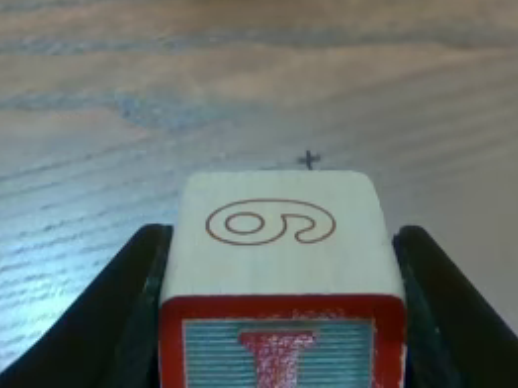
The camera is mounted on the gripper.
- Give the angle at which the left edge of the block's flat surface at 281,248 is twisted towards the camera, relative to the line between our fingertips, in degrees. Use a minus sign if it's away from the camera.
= -2
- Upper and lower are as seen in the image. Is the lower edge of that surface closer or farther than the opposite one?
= closer
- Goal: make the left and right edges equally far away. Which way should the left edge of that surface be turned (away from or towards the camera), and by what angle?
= turn it 2° towards the camera
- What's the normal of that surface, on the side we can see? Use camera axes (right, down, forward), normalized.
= x=-0.03, y=-0.86, z=-0.51
